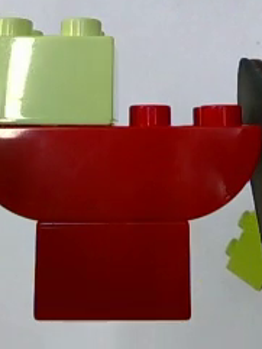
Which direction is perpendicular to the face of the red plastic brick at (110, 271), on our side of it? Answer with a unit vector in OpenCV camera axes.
x=-0.05, y=0.15, z=-0.99

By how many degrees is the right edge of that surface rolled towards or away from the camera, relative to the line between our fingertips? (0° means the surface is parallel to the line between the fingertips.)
2° towards

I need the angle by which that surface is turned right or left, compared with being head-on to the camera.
5° left

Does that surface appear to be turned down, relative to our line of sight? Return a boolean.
True

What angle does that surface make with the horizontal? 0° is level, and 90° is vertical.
40°

